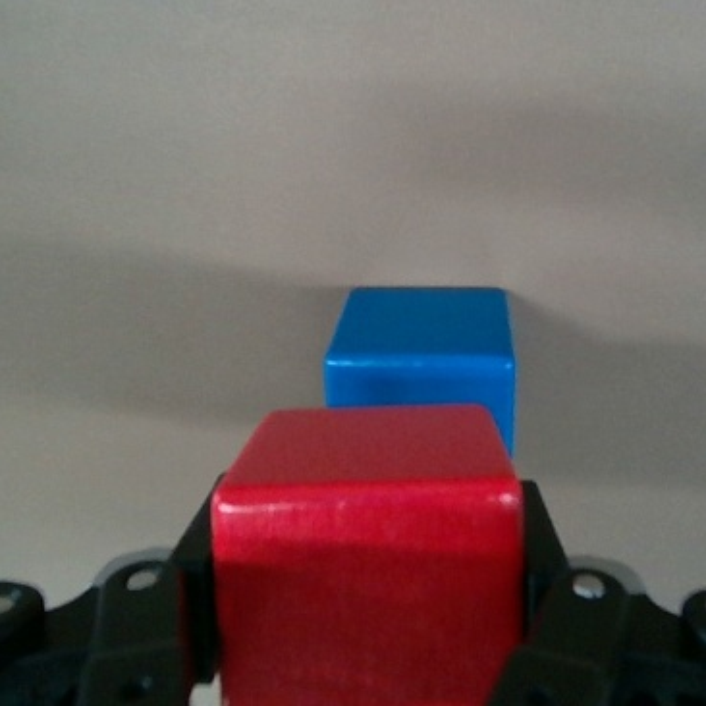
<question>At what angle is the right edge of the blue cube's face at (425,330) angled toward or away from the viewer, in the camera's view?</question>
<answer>toward by 2°</answer>
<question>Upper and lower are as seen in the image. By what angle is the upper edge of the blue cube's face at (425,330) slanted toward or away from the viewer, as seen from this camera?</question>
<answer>away by 63°</answer>
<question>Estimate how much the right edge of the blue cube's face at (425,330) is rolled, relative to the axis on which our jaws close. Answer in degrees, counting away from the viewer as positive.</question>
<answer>0</answer>
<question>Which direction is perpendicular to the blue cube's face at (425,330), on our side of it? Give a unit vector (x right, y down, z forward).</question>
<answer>[-0.05, -0.88, -0.48]</answer>
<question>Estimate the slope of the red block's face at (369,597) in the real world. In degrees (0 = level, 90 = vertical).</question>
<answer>14°</answer>
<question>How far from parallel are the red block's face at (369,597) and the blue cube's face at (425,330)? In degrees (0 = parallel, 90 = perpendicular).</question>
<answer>75°</answer>
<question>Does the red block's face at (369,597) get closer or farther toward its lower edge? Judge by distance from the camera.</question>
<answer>farther</answer>
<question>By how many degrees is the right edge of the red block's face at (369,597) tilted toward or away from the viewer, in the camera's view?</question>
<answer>0°</answer>
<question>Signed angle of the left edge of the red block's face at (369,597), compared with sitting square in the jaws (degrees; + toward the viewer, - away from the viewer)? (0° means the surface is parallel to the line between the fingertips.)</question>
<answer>4</answer>
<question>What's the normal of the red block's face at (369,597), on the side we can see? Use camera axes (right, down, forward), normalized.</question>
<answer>[-0.03, 0.24, -0.97]</answer>
